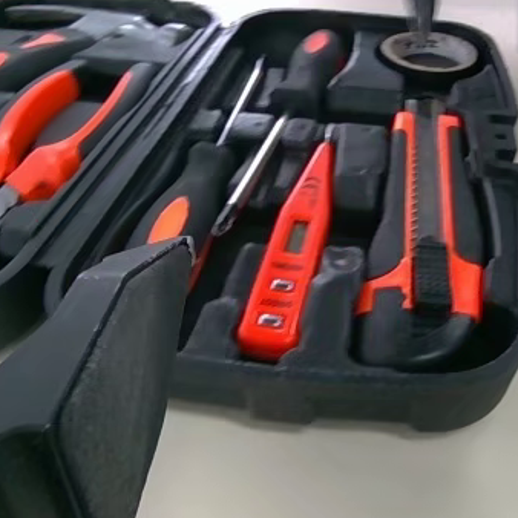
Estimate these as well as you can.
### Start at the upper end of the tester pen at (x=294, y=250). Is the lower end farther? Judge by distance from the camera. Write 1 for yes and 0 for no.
0

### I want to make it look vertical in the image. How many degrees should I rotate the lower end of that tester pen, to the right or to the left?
turn it right by 19 degrees

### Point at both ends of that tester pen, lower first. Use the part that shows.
(x=257, y=359) and (x=330, y=143)

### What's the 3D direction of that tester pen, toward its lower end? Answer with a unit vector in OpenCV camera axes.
x=-0.26, y=0.66, z=-0.71

